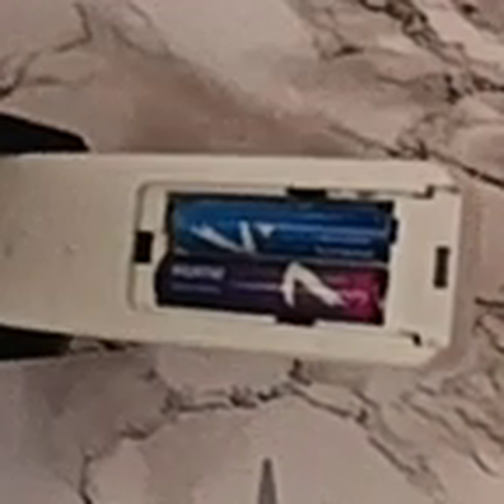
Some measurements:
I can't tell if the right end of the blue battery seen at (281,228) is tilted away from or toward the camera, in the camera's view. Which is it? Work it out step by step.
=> Ends: right (393,233); left (169,224)
Axis, left to right (right, down, forward): [0.91, 0.04, -0.40]
Result: toward
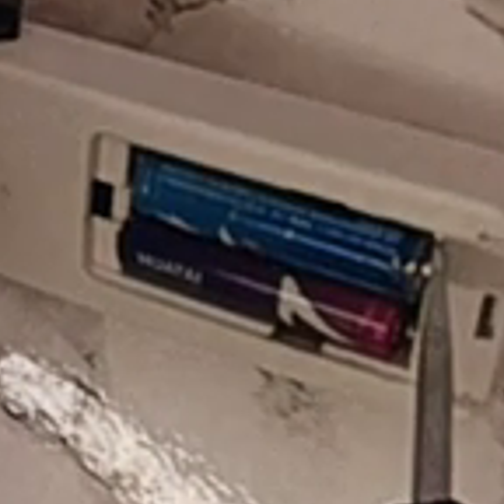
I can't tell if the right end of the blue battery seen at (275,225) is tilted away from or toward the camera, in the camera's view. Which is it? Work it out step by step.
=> Ends: right (425,274); left (124,174)
Axis, left to right (right, down, forward): [0.91, 0.31, -0.29]
Result: toward
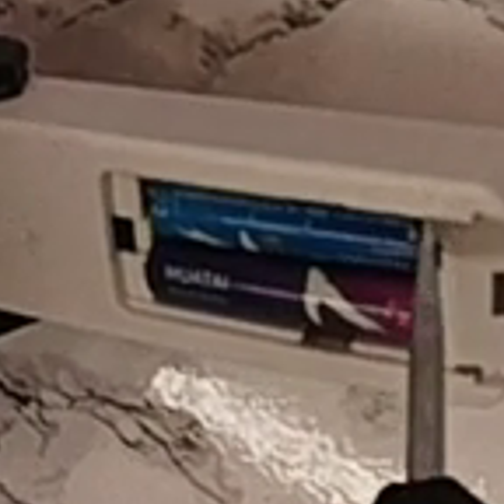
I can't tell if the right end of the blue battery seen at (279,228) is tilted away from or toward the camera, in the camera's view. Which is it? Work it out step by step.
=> Ends: right (417,247); left (141,208)
Axis, left to right (right, down, forward): [0.92, 0.13, -0.38]
Result: toward
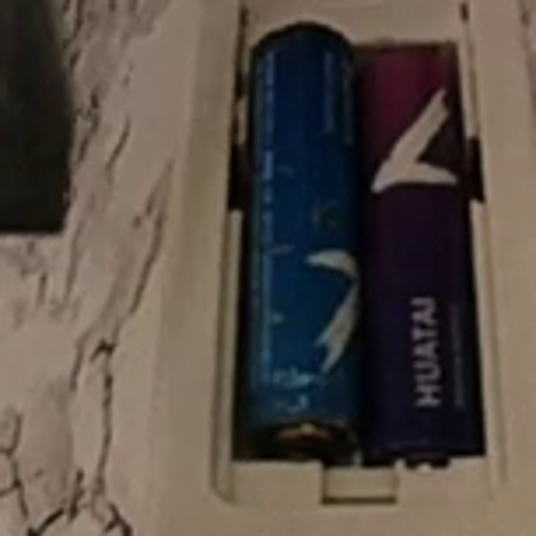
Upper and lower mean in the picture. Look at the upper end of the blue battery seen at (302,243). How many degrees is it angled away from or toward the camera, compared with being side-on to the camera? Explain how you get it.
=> Ends: upper (300,26); lower (304,460)
Axis, lower to upper (right, down, forward): [0.01, -0.87, 0.49]
Result: away by 31 deg
